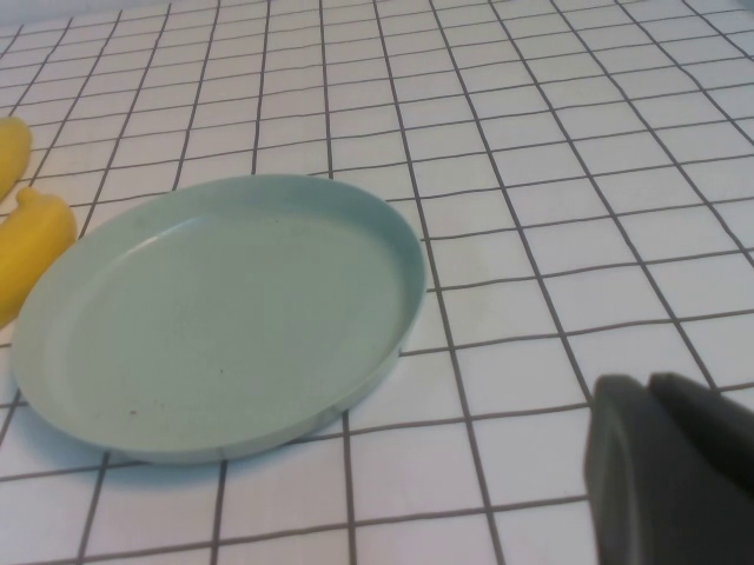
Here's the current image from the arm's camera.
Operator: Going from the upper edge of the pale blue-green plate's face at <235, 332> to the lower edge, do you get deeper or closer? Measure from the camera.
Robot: closer
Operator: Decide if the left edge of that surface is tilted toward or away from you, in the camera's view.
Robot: away
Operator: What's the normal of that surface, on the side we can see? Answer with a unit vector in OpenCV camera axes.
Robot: (-0.11, -0.76, -0.64)
